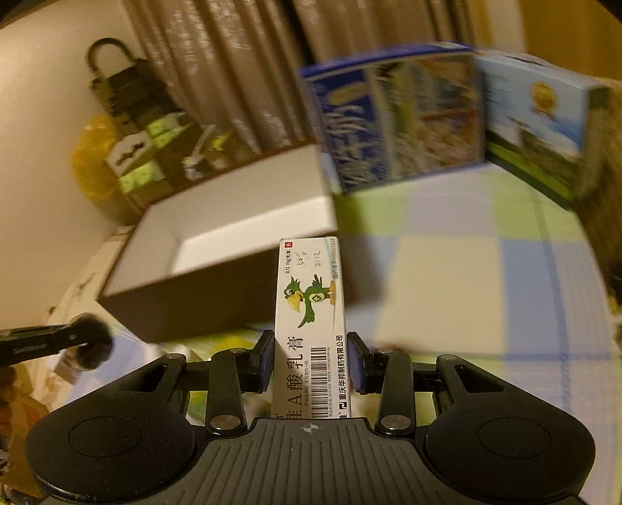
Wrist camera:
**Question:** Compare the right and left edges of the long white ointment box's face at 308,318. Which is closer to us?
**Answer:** right

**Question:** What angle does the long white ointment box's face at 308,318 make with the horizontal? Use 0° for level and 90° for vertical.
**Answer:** 13°

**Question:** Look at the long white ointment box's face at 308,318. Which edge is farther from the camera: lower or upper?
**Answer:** upper

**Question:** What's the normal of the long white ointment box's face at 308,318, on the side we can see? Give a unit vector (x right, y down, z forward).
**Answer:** x=-0.13, y=-0.59, z=-0.79

